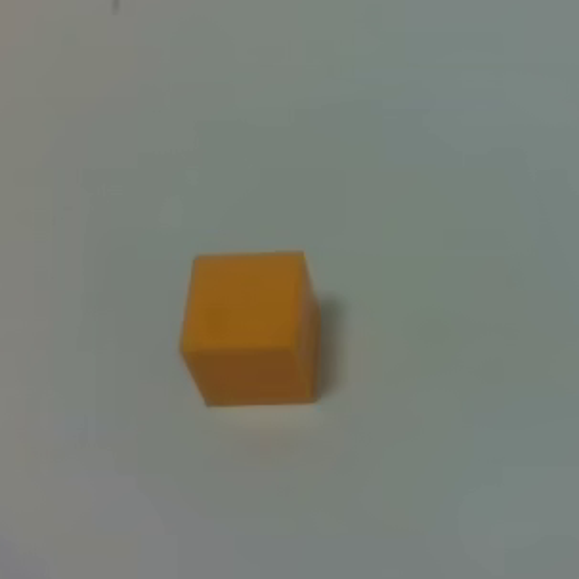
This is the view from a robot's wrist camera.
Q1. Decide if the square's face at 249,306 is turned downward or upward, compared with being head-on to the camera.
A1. Up.

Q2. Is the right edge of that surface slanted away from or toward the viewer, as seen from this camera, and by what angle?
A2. Toward by 13°.

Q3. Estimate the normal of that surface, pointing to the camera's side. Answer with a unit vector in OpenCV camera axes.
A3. (-0.16, -0.57, -0.80)

